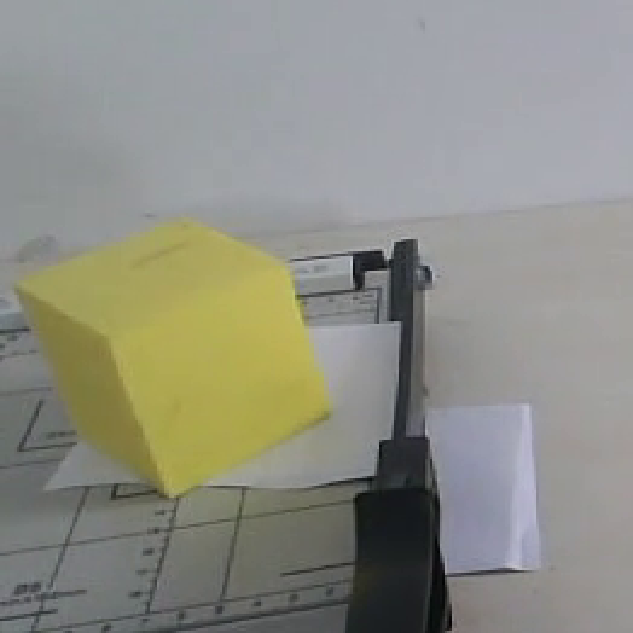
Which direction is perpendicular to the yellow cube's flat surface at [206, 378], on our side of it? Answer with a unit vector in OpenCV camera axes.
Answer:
(0.59, 0.24, -0.77)
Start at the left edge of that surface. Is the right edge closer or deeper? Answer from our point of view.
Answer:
Deeper
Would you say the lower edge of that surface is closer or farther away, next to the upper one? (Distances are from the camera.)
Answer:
Farther away
